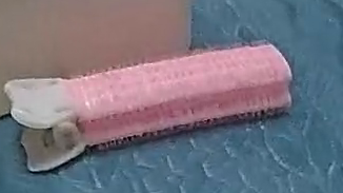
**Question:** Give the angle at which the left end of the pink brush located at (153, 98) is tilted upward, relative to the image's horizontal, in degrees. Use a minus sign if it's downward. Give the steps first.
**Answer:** Ends: left (17, 130); right (291, 76)
Result: -11

